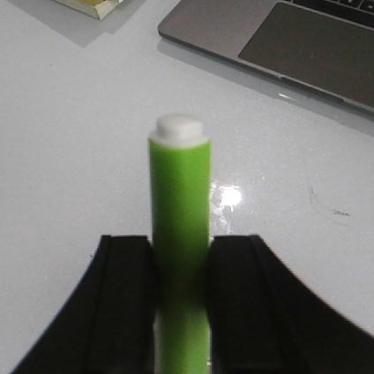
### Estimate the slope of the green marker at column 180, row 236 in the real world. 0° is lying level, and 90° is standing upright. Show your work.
Ends: lower column 183, row 373; upper column 178, row 115
Axis, upper to lower (right, down, forward): x=0.01, y=0.90, z=0.43
Up: x=-0.05, y=-0.48, z=-0.87
Result: 55°

